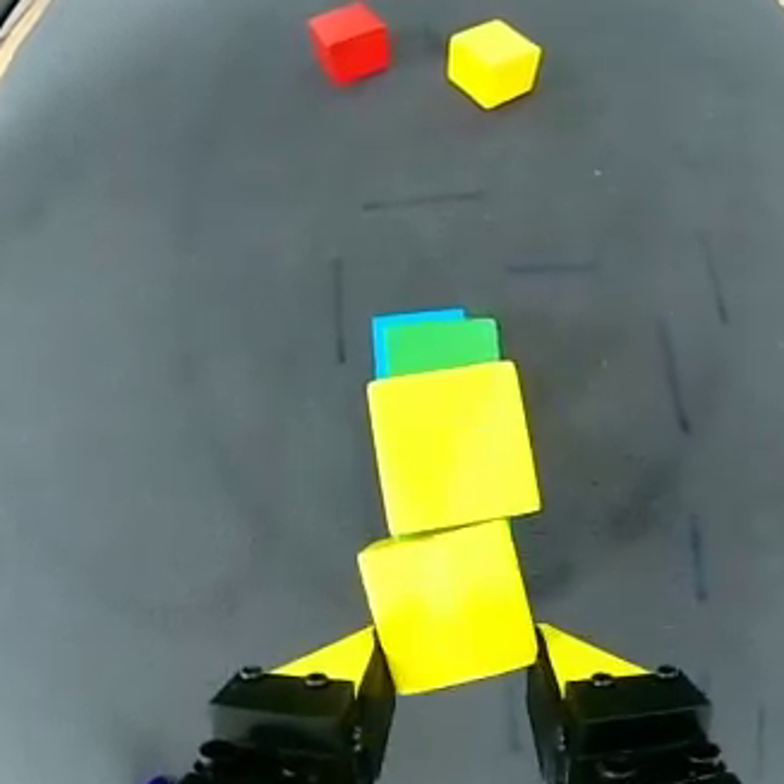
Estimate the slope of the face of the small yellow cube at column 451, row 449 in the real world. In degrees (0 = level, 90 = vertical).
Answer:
1 degree.
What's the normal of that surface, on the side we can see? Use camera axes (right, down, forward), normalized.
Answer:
(-0.08, -0.21, -0.98)
